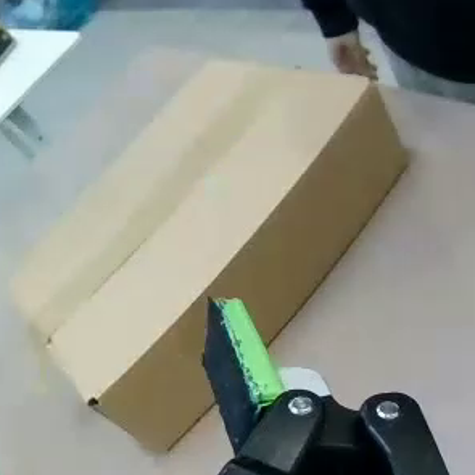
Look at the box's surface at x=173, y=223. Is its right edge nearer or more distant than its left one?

nearer

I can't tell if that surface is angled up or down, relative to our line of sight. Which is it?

up

